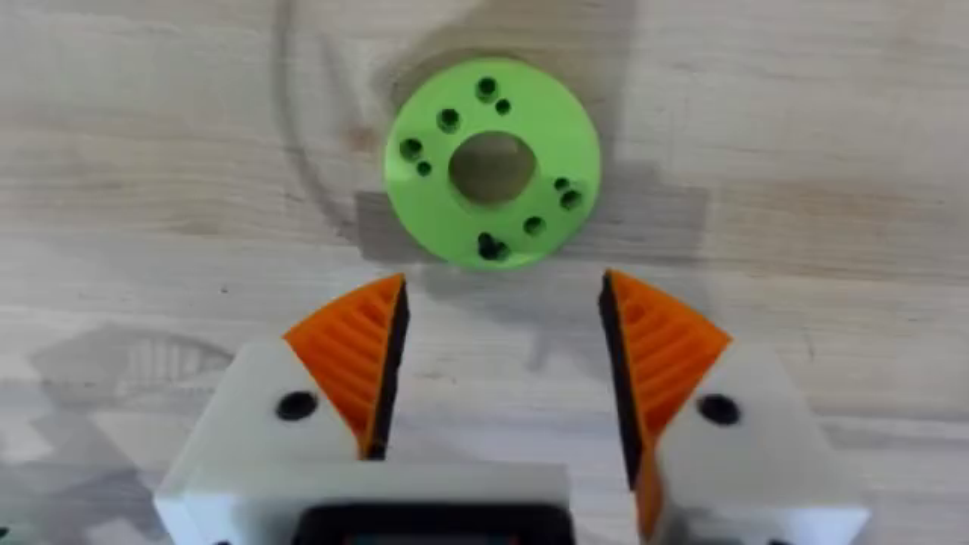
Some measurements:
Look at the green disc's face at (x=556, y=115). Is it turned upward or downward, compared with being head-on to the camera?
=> down
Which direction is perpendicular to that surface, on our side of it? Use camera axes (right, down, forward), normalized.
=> [0.02, 0.46, -0.89]
